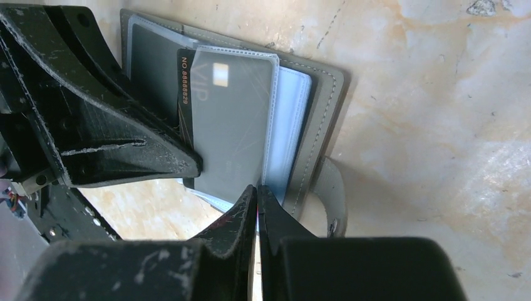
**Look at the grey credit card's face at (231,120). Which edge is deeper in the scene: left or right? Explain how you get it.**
Normal (right, down, forward): (-0.41, 0.27, -0.87)
Result: Left

